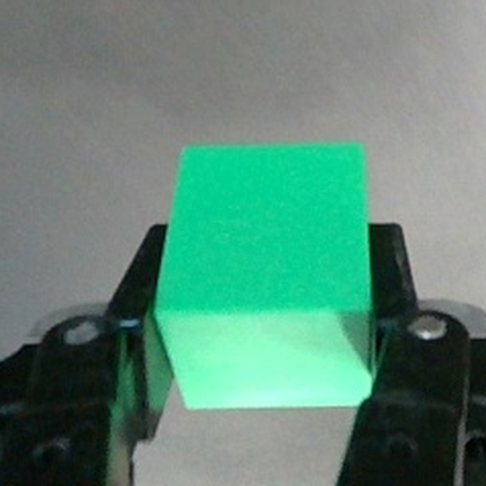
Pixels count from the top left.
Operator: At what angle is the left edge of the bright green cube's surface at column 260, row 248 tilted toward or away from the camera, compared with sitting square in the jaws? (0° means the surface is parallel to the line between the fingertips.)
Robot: 0 degrees
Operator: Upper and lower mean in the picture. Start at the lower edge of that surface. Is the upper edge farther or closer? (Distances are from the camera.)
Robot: farther
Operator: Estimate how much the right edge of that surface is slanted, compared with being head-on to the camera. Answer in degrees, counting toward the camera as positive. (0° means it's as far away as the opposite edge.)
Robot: 5
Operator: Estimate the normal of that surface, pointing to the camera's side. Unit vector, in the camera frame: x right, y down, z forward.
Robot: x=-0.09, y=-0.60, z=-0.80
